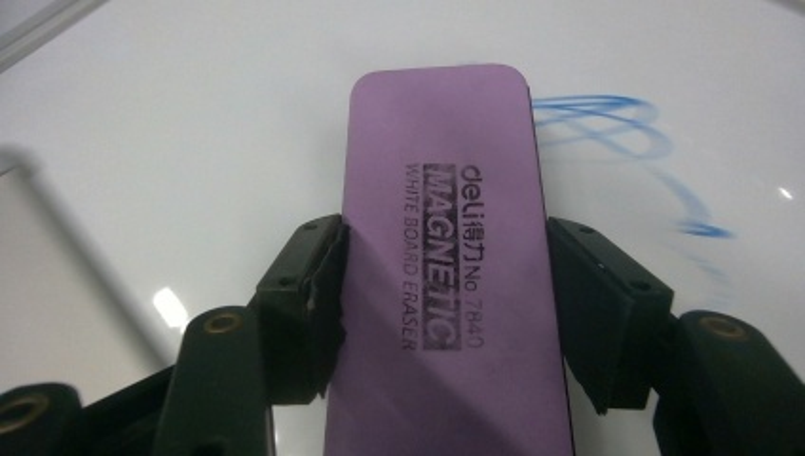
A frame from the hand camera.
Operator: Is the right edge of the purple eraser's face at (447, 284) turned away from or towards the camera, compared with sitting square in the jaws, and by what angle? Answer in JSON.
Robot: {"direction": "towards", "degrees": 5}
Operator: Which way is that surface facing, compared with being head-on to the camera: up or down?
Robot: up
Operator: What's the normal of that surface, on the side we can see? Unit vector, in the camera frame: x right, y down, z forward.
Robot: x=-0.08, y=-0.32, z=-0.94
